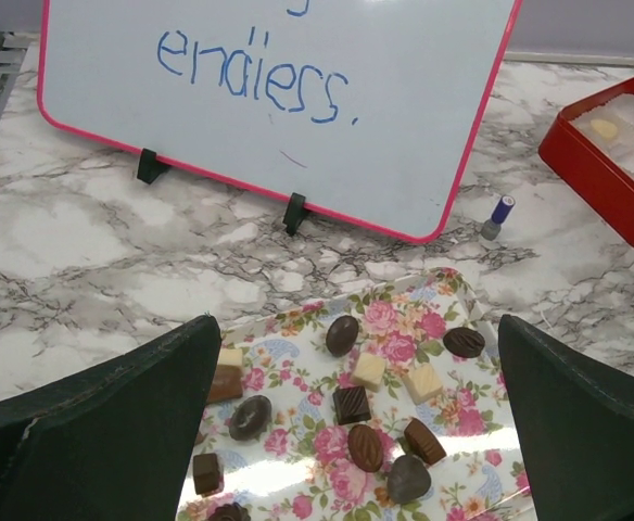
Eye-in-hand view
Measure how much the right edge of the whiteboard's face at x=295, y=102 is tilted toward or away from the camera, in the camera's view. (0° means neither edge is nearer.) toward by 18 deg
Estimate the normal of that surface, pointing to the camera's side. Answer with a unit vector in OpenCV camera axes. [-0.26, 0.24, -0.93]
